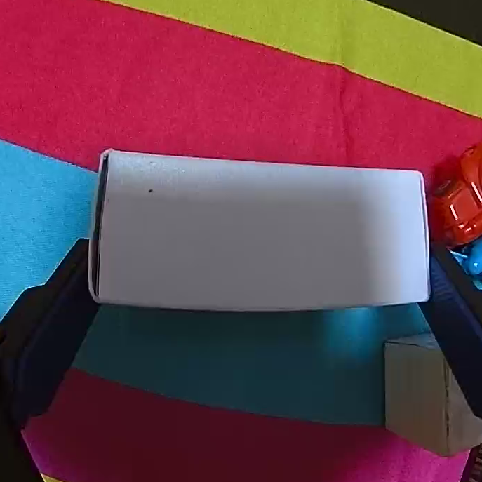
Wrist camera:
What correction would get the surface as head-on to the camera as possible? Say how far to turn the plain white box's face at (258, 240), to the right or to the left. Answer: turn it 9 degrees to the left
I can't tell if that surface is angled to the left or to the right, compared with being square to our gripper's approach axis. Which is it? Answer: to the right
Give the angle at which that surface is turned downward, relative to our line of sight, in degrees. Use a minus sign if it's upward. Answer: -5
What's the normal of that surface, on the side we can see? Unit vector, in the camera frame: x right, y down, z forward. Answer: x=0.11, y=-0.09, z=-0.99
